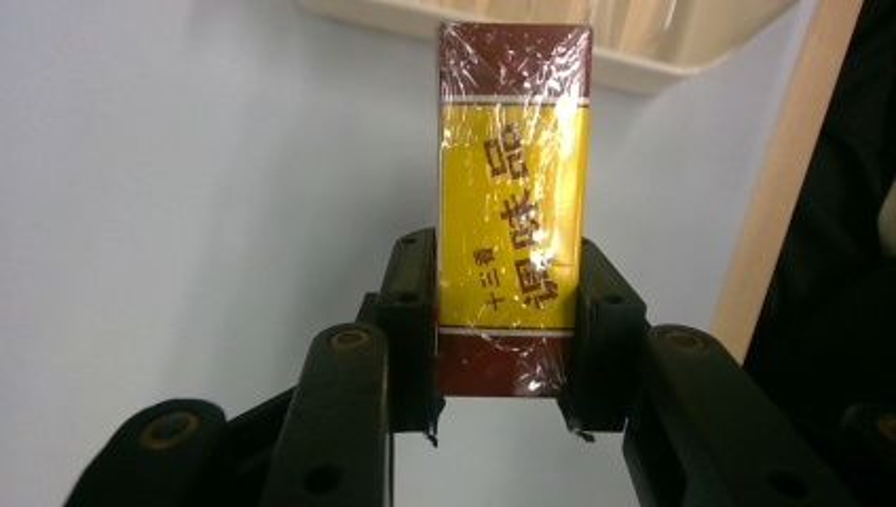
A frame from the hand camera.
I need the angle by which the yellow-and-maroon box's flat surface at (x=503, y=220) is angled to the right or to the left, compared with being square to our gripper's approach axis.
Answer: 2 degrees left.
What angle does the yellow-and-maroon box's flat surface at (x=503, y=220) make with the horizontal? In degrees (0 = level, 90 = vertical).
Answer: 3 degrees.
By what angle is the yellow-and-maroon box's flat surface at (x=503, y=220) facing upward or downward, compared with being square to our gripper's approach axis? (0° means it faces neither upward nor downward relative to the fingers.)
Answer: 12 degrees up.
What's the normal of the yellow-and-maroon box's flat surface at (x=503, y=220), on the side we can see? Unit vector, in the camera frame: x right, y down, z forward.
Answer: [-0.04, 0.09, -1.00]
